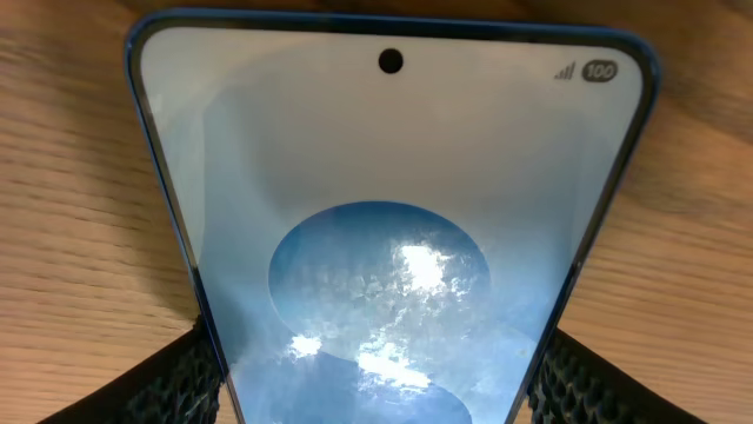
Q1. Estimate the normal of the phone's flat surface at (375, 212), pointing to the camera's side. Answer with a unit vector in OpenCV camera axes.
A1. (0.00, 0.49, -0.87)

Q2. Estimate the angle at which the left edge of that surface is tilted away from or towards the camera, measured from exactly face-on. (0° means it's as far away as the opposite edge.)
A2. 0°

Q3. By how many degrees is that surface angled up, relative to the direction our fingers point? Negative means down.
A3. -4

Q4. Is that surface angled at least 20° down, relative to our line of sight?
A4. yes

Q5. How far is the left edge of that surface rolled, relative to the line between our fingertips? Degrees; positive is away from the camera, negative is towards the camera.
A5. -1

